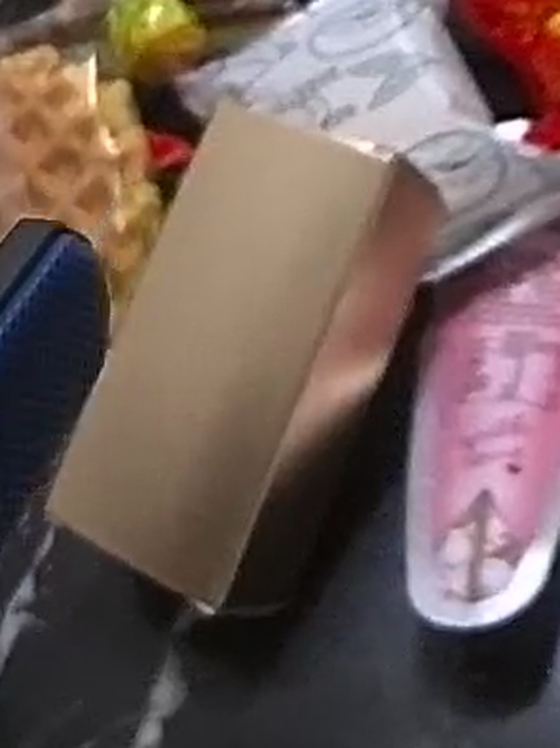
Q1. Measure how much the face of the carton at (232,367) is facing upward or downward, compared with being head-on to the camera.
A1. upward by 10°

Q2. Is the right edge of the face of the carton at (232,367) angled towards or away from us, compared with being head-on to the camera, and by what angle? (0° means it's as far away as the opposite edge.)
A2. towards us by 26°

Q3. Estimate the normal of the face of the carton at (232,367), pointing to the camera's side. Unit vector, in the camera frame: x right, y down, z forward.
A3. (-0.40, -0.15, -0.90)

